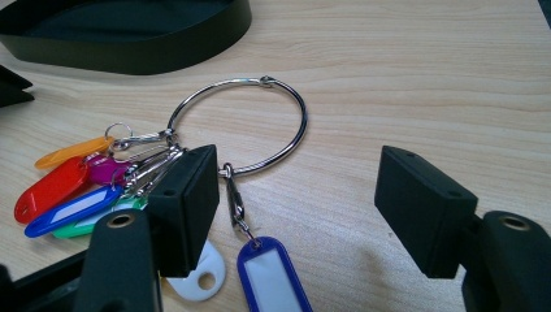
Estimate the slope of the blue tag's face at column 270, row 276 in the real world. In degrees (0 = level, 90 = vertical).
2°.
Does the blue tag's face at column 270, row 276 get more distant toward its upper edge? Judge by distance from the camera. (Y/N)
Y
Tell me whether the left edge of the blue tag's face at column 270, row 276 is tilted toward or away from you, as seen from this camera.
Away from me.
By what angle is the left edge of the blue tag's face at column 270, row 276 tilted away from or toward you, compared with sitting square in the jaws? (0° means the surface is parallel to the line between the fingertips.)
8° away from me.
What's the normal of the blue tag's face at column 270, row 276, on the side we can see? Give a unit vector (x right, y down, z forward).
[-0.12, -0.62, -0.77]
